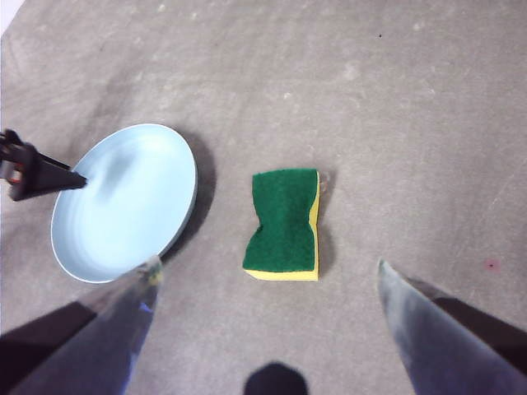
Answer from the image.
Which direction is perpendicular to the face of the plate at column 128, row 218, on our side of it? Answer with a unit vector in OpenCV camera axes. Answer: (-0.34, -0.39, -0.85)
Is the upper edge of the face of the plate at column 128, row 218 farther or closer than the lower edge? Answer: Farther.
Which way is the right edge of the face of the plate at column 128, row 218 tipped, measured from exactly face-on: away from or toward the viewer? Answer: Toward.
